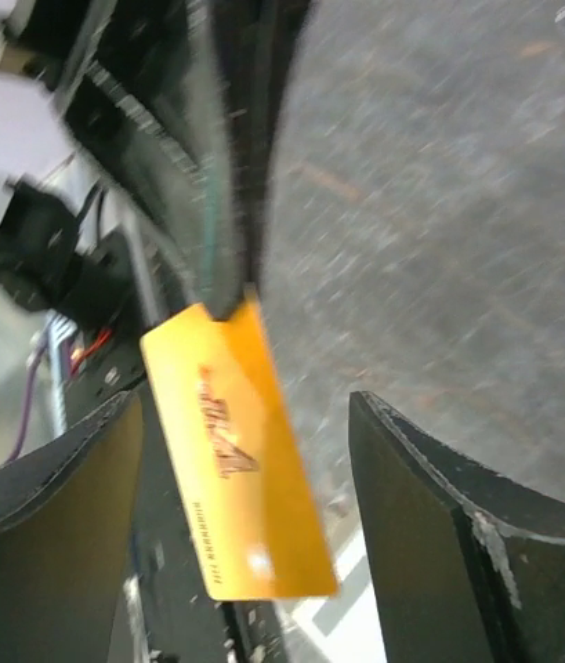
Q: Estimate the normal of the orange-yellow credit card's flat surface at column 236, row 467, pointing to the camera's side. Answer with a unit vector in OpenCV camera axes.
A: [-0.57, 0.03, -0.82]
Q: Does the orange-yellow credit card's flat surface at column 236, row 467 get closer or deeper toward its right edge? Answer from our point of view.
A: Closer.
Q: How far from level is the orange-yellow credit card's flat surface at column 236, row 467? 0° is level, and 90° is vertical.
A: 28°.
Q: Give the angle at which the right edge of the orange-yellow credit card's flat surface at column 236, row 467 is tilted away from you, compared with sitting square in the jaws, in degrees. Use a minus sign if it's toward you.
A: -38
